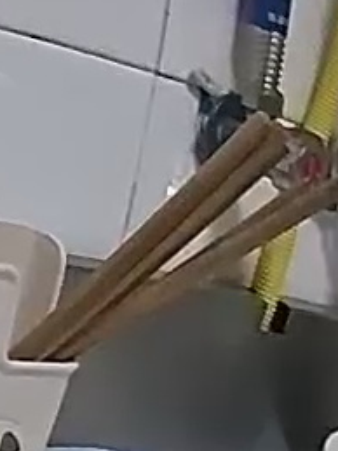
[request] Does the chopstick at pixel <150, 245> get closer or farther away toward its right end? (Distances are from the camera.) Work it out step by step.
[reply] Ends: right <276, 124>; left <18, 365>
Axis, left to right (right, down, forward): (0.73, -0.64, -0.25)
Result: Closer.
